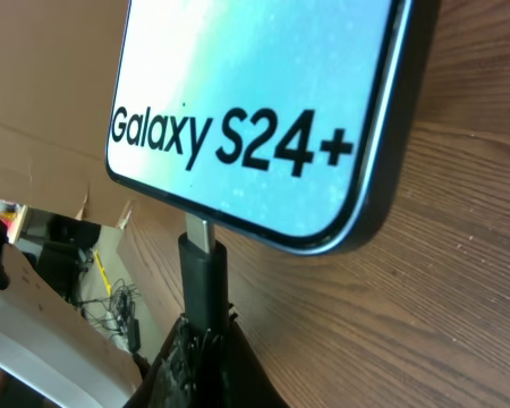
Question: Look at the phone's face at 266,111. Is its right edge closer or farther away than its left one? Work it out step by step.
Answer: Normal (right, down, forward): [-0.66, -0.10, -0.74]
Result: closer

